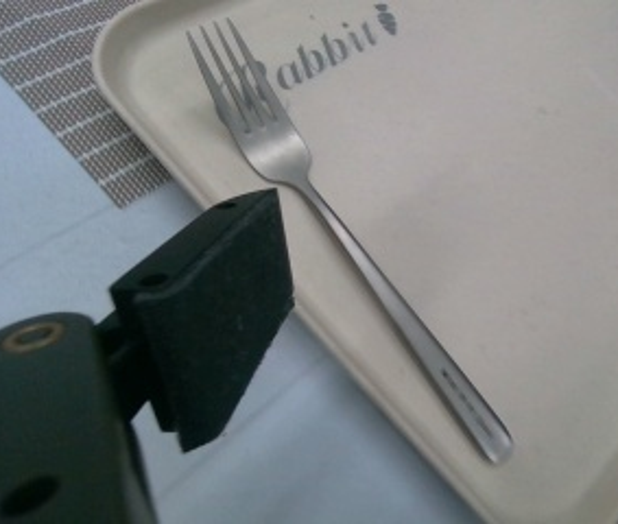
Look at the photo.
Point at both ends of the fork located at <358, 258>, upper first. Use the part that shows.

<189, 31> and <508, 457>

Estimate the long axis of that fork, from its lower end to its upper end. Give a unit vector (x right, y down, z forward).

x=-0.54, y=-0.78, z=0.31

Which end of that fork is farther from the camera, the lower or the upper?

Upper.

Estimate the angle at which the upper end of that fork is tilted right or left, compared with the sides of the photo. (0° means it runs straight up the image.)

37 degrees left.

